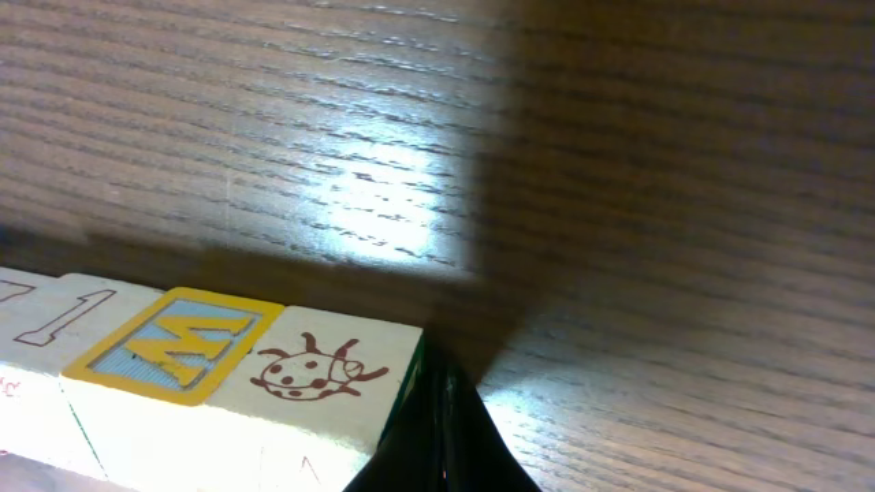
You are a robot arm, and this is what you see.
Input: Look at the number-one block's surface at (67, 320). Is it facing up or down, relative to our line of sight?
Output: Up.
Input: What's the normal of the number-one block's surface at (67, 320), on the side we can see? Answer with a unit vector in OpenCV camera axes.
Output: x=-0.03, y=-0.82, z=-0.58
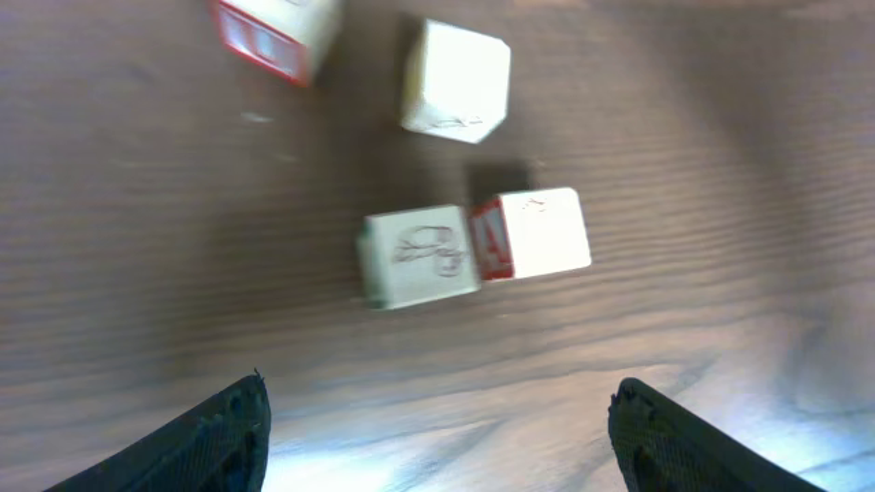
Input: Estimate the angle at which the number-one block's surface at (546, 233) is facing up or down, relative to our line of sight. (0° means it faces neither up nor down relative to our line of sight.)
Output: 9° up.
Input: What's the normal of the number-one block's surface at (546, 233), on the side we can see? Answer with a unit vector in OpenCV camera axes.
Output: x=0.27, y=-0.12, z=-0.96
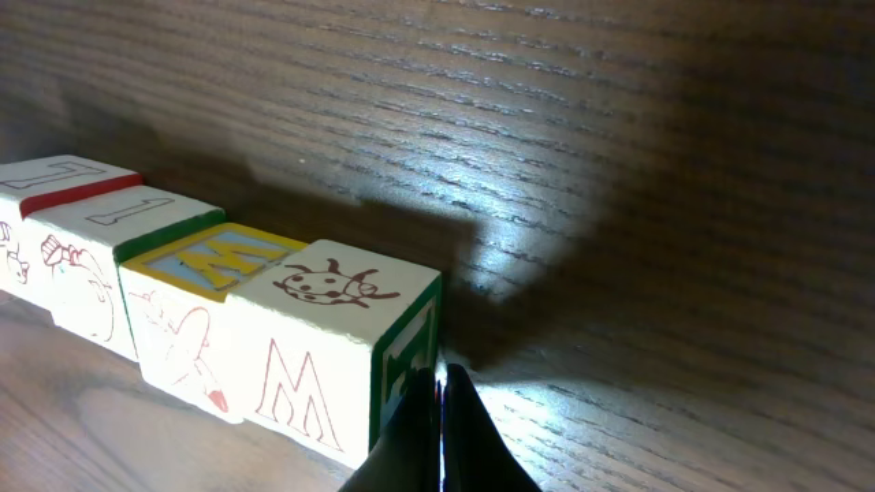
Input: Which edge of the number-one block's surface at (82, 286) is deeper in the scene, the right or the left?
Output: Left.
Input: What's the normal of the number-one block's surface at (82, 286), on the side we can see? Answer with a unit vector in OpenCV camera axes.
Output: x=-0.37, y=0.30, z=-0.88
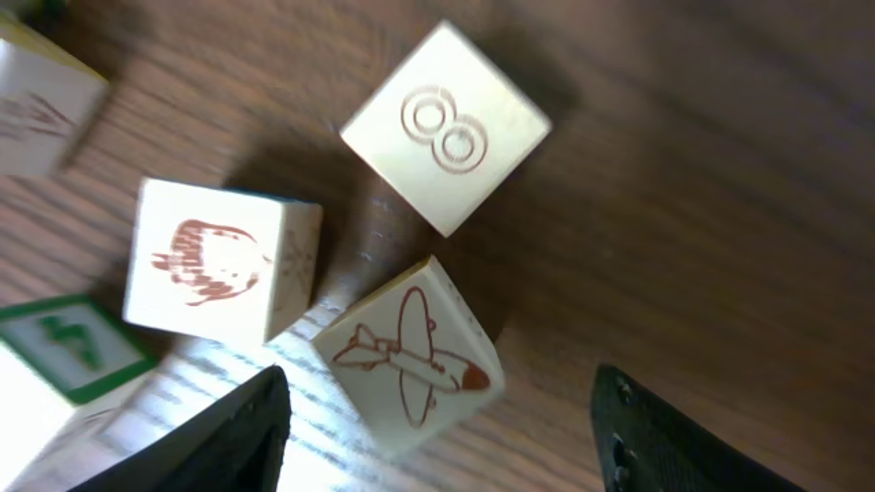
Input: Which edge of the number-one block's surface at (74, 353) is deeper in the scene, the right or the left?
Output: Right.
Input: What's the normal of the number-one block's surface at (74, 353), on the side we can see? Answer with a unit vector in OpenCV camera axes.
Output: x=0.70, y=-0.71, z=-0.07
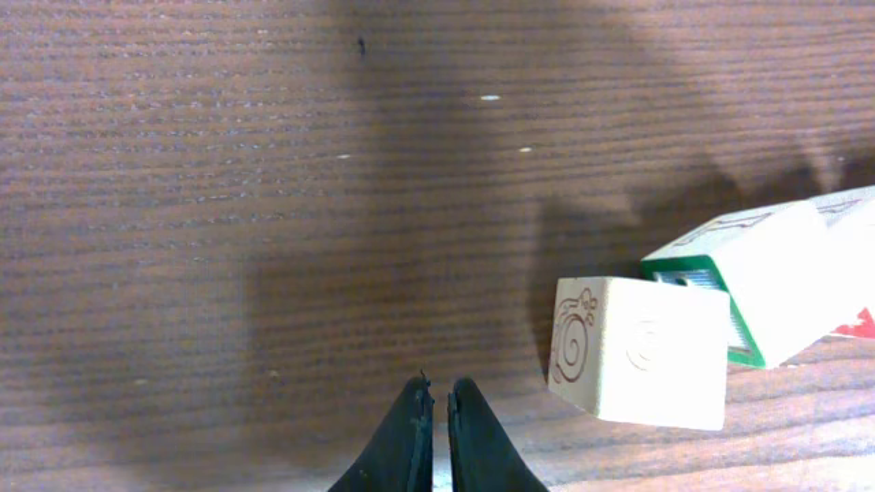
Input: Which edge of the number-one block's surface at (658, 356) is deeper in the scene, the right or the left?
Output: Right.
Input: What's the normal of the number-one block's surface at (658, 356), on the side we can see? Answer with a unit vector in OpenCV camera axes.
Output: x=0.15, y=-0.10, z=-0.98
